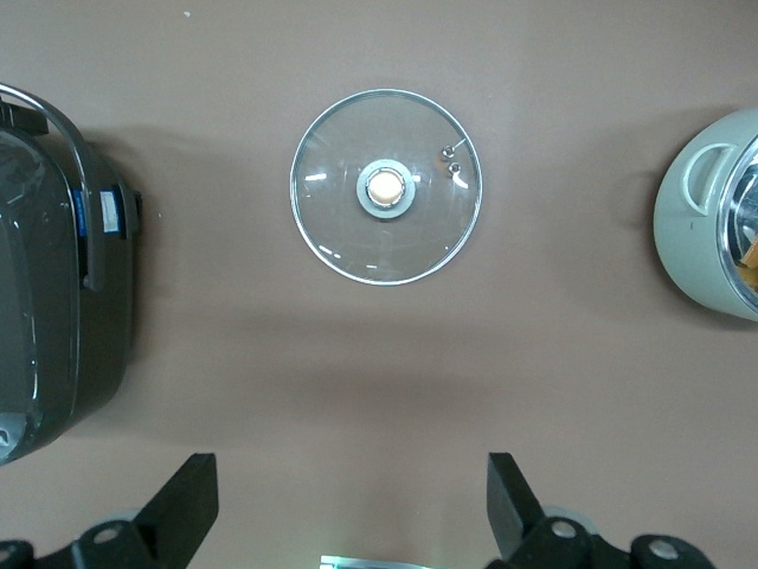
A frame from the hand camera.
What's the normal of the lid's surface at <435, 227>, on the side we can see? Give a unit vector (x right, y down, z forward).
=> (-0.03, 0.16, -0.99)
